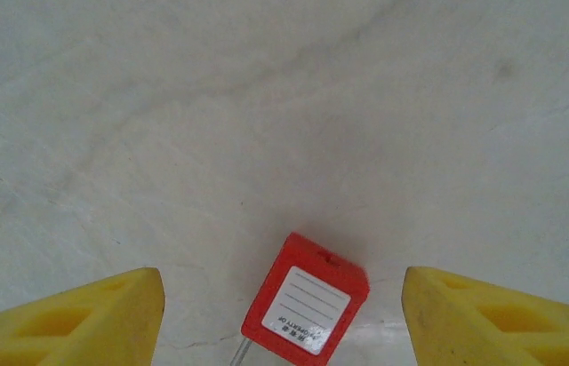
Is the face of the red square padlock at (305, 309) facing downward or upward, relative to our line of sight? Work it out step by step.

Normal (right, down, forward): [-0.13, 0.16, -0.98]
Result: down

